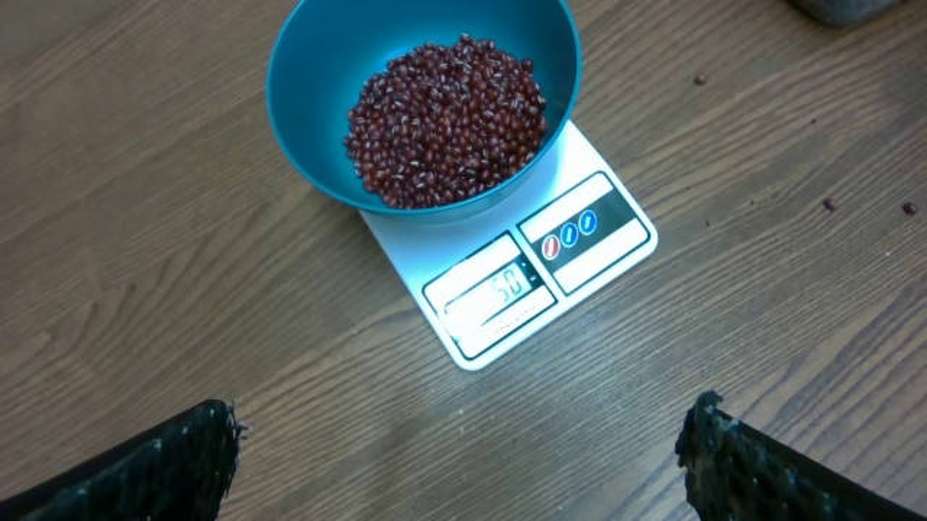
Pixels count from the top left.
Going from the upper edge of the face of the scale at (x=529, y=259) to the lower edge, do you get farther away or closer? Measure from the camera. Closer.
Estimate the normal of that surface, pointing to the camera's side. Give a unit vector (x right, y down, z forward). (-0.05, -0.18, -0.98)
